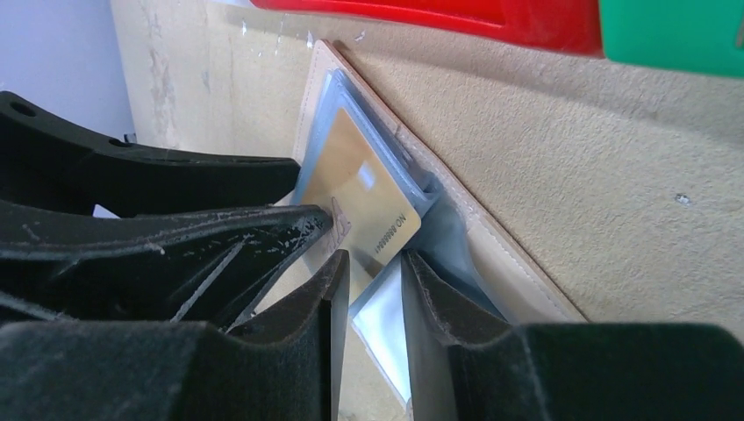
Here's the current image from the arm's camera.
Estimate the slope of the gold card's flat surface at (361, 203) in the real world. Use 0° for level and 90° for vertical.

4 degrees.

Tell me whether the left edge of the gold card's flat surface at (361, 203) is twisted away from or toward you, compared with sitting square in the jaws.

Away.

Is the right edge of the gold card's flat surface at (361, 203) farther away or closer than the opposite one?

Closer.

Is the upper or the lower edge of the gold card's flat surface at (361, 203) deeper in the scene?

Lower.

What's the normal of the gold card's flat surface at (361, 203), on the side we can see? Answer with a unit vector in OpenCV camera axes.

[-0.79, 0.17, -0.59]

